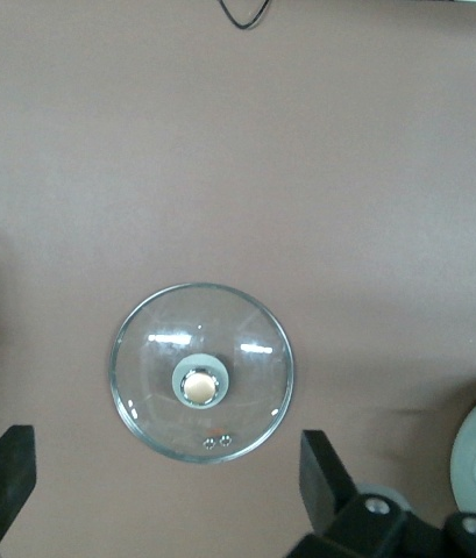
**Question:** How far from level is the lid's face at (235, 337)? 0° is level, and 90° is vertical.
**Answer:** 0°.

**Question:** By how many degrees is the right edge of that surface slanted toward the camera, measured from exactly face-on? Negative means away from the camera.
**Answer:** -3

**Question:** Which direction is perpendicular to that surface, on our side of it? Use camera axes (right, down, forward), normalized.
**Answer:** [0.05, 0.06, -1.00]

